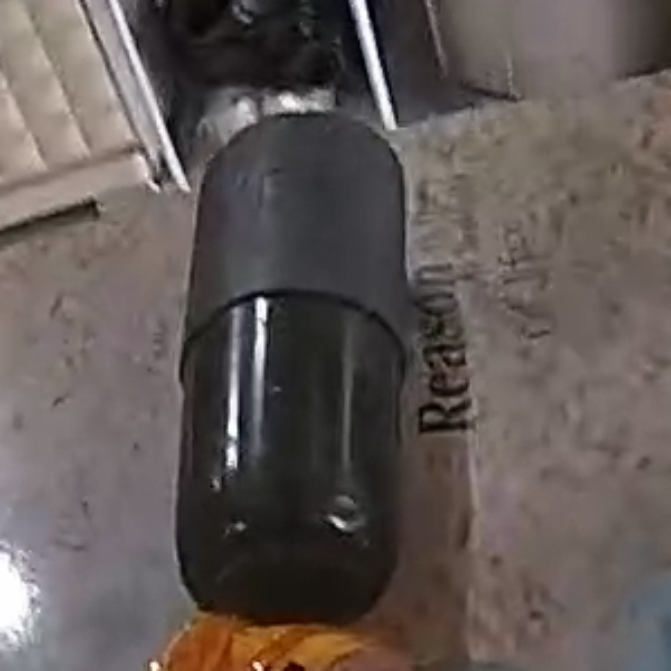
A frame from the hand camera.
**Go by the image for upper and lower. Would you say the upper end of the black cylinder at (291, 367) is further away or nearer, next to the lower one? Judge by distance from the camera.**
further away

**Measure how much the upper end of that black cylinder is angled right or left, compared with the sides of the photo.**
0 degrees

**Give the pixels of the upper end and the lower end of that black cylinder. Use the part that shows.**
(299, 113) and (295, 623)

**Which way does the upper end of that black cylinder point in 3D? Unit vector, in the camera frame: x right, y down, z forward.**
x=-0.02, y=-0.79, z=0.61

